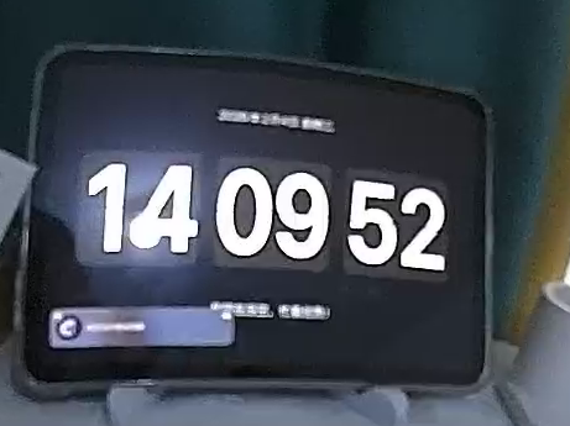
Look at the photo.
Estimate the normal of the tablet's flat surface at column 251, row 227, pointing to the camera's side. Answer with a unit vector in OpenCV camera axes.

[0.26, -0.22, -0.94]

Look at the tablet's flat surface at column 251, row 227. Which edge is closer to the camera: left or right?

The left edge.

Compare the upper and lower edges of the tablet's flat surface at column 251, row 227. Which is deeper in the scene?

The upper edge.

